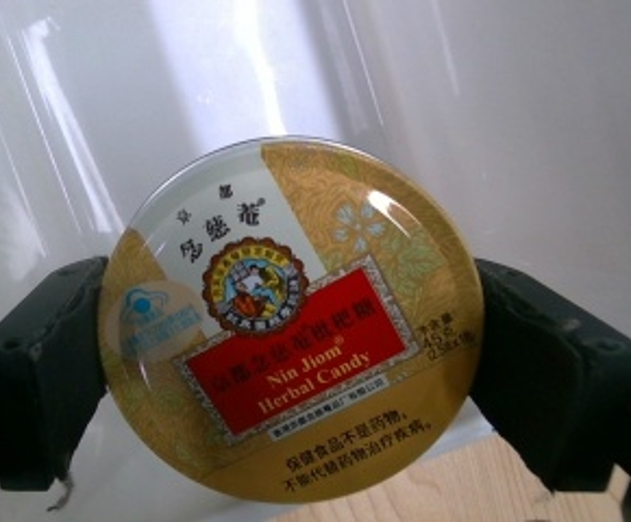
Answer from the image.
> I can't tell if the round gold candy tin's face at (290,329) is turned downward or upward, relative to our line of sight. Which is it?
down
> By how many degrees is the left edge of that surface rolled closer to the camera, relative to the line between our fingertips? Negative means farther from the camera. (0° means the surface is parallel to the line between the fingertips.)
-1
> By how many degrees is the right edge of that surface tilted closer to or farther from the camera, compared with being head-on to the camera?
farther by 5 degrees
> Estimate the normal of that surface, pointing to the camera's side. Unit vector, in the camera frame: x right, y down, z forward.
(0.13, 0.22, -0.97)
